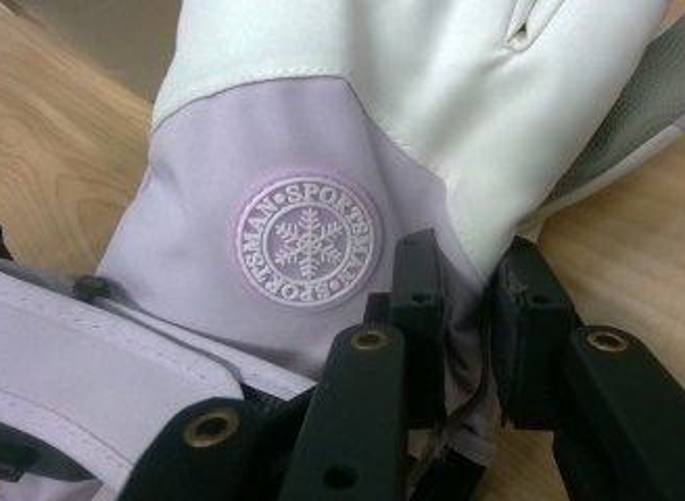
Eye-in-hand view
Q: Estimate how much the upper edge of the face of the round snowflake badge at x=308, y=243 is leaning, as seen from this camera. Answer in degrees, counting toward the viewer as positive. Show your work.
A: Normal (right, down, forward): x=-0.15, y=0.15, z=-0.98
Result: 8
